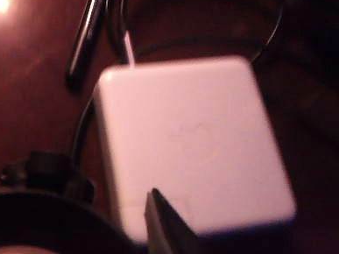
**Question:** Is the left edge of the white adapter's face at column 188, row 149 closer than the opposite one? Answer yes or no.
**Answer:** Yes.

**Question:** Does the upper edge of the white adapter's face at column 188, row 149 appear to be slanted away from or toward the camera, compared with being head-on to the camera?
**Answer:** Away from the camera.

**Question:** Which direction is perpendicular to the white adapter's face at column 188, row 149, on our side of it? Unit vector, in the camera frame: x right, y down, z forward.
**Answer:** (0.32, -0.25, -0.92)

